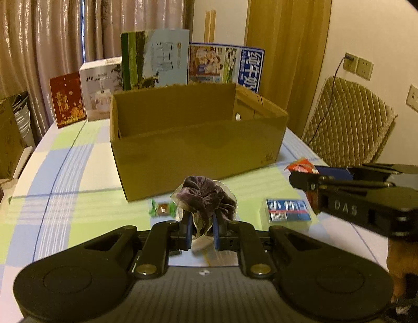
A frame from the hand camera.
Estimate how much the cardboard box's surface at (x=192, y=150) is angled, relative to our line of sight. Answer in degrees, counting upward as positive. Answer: -37
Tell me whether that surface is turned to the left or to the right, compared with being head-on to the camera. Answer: right
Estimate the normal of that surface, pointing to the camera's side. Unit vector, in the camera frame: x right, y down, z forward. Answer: (0.42, 0.60, -0.68)
